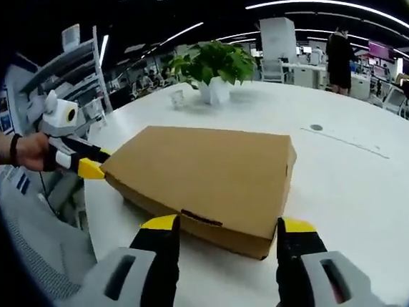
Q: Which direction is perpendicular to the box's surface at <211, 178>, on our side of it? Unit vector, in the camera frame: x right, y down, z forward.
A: (-0.24, -0.77, -0.58)
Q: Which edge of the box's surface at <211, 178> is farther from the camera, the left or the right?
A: left
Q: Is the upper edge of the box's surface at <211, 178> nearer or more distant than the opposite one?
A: more distant
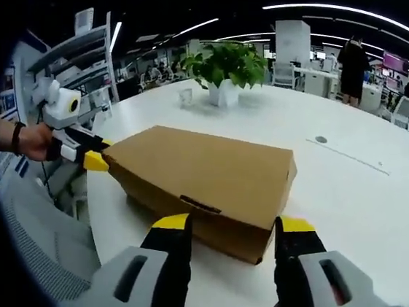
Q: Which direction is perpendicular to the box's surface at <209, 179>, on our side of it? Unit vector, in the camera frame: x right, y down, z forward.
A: (-0.11, -0.87, -0.49)
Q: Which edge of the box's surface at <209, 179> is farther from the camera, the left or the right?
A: left
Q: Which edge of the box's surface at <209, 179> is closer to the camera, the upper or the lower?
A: lower
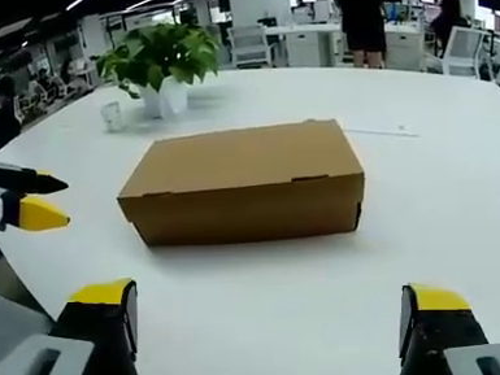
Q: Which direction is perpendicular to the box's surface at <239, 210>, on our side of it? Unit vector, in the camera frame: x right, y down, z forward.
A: (-0.05, 0.60, -0.80)
